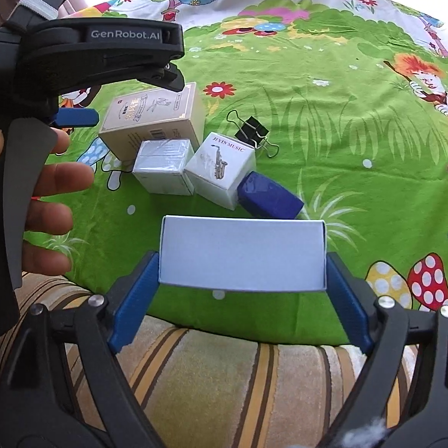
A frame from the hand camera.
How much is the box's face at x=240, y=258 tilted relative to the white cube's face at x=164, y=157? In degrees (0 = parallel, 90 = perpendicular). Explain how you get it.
Normal (right, down, forward): x=-0.12, y=-0.23, z=-0.96
Other normal: x=-0.12, y=-0.31, z=-0.94
Result: 5 degrees
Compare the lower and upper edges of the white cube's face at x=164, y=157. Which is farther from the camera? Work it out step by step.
Normal (right, down, forward): x=-0.12, y=-0.31, z=-0.94
Result: upper
